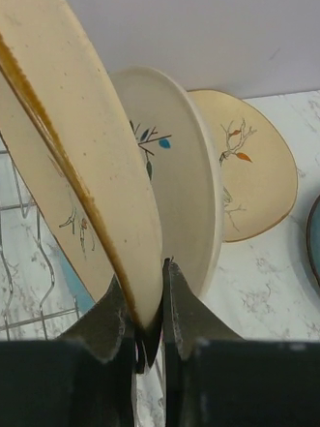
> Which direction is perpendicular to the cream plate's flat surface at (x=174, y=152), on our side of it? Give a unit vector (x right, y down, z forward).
[-0.72, 0.00, -0.69]
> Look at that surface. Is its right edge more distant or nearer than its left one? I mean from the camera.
nearer
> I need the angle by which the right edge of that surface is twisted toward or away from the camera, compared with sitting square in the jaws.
47° toward the camera
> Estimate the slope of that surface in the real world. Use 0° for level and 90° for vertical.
66°
